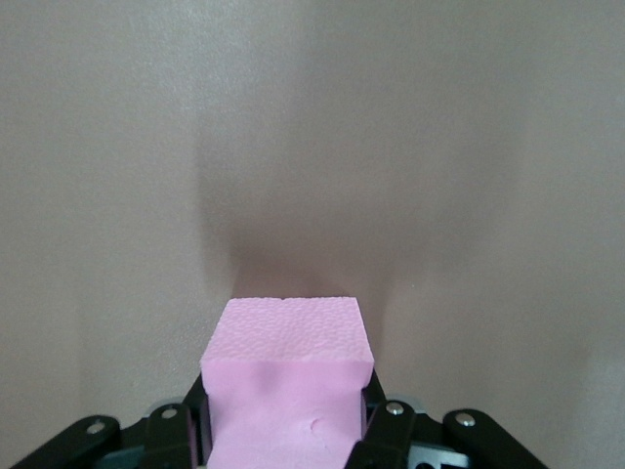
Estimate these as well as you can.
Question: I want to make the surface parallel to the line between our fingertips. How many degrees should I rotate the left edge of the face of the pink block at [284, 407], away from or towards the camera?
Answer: turn it away from the camera by 2 deg

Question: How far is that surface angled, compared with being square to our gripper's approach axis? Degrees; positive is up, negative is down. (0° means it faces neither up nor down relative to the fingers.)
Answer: -1

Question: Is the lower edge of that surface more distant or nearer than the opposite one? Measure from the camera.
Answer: more distant

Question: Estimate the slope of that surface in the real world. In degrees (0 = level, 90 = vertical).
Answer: 4 deg

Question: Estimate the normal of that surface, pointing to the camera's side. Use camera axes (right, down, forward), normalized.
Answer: [0.03, 0.13, -0.99]

